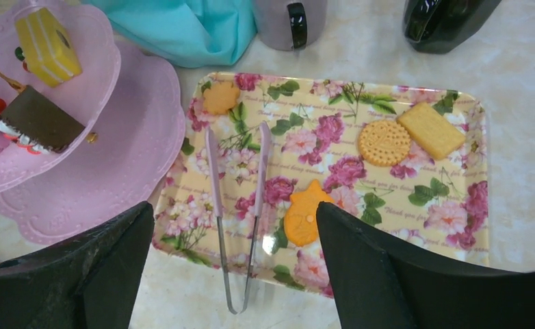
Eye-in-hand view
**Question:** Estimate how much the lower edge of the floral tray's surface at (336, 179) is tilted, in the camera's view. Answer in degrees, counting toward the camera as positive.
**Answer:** 18

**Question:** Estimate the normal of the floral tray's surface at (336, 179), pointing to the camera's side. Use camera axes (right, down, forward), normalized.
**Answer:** [-0.12, -0.35, -0.93]

